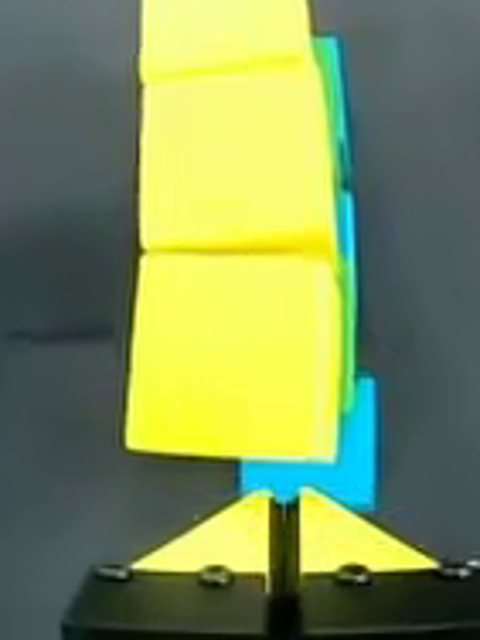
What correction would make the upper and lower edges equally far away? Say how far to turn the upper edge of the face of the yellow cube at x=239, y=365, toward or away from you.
turn it 5 degrees toward me
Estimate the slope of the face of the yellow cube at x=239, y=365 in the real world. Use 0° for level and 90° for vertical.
2 degrees
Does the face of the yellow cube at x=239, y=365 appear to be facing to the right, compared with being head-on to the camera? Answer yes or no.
no
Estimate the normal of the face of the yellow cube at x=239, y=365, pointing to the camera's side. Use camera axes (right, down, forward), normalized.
(-0.14, -0.14, -0.98)
